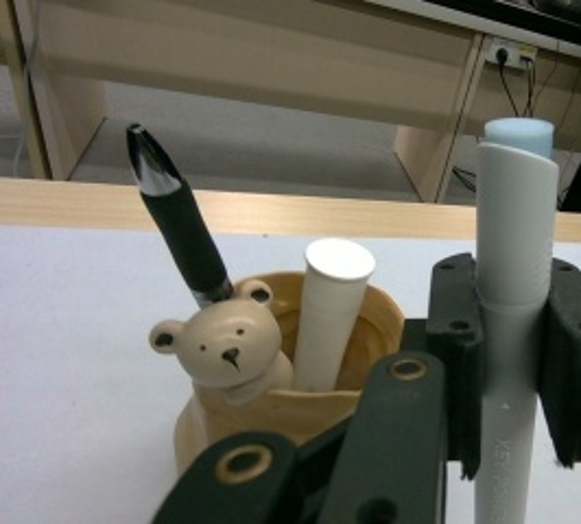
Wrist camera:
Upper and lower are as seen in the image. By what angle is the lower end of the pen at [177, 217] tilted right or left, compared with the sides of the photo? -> Right by 26°
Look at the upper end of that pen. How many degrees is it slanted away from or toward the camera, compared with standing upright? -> Toward by 4°
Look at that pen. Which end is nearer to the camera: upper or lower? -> Upper
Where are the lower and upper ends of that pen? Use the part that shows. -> [218, 300] and [131, 125]
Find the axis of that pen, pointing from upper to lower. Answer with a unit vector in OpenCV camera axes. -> x=0.21, y=0.71, z=0.67
